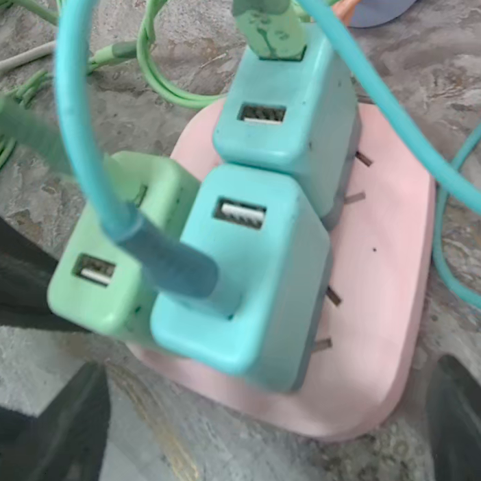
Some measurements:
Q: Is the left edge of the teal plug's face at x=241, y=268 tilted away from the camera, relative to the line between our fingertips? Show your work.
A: Normal (right, down, forward): (-0.29, -0.30, -0.91)
Line between the fingertips: (1.00, 0.00, -0.02)
Result: yep
